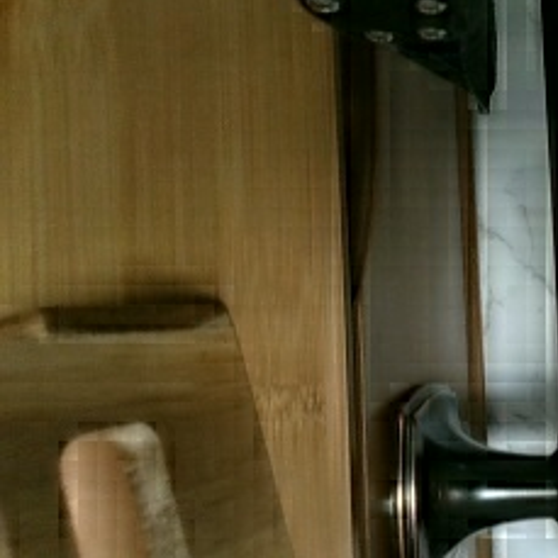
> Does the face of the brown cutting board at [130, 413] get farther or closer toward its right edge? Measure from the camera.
Farther
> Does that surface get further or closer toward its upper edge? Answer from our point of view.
Further
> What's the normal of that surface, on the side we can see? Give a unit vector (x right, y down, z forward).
x=0.84, y=-0.27, z=-0.47
